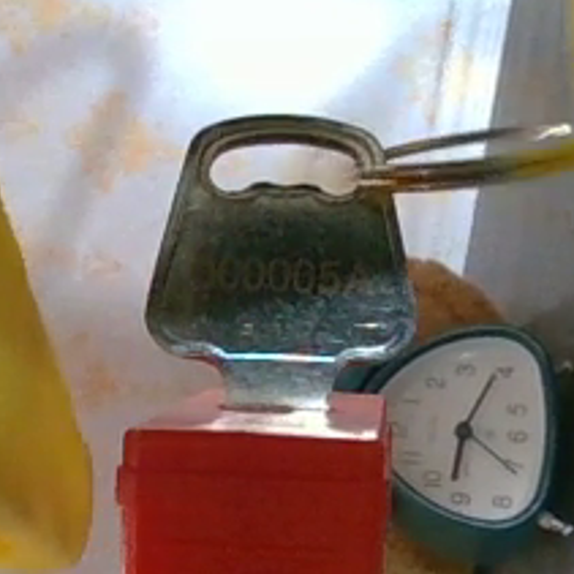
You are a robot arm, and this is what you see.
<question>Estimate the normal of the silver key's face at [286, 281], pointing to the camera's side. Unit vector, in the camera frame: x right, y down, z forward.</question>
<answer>(-0.03, -0.26, -0.96)</answer>
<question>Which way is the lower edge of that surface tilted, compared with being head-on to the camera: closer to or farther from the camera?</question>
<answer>Closer.</answer>
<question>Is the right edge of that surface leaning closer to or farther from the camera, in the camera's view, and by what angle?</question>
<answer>Closer by 2 degrees.</answer>
